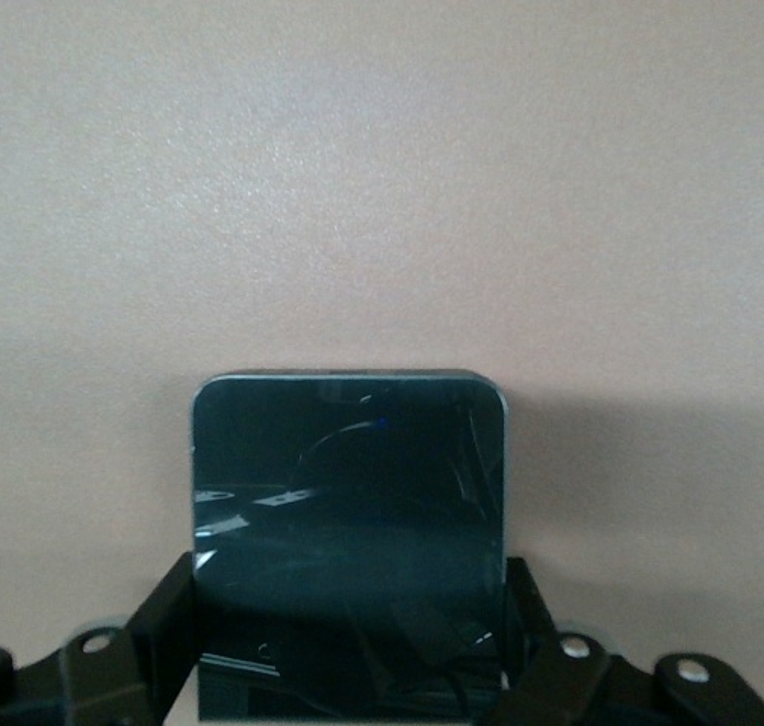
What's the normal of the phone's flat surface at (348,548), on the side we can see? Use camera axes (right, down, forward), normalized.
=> (-0.03, -0.01, -1.00)
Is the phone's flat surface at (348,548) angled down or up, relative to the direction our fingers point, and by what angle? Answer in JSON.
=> {"direction": "up", "degrees": 7}
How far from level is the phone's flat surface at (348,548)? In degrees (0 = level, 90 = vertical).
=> 5°.
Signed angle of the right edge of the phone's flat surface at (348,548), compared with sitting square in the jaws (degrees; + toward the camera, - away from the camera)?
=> 1
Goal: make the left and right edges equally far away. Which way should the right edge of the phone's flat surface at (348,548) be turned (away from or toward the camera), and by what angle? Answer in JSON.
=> {"turn": "away", "degrees": 5}
